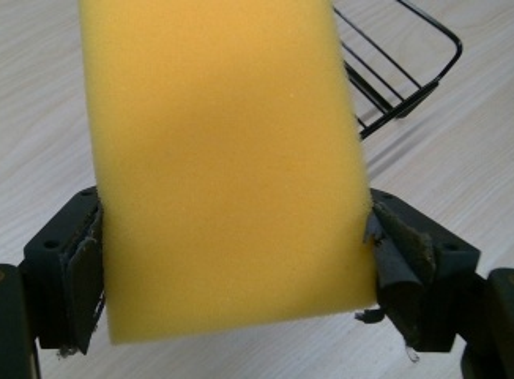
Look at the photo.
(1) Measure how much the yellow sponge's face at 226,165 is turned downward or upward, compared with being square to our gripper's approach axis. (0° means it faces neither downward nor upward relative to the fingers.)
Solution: upward by 22 degrees
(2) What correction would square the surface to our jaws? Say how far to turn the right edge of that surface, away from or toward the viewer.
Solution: turn it away from the viewer by 1 degree
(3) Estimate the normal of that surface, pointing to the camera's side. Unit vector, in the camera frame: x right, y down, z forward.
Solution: x=0.14, y=-0.07, z=-0.99
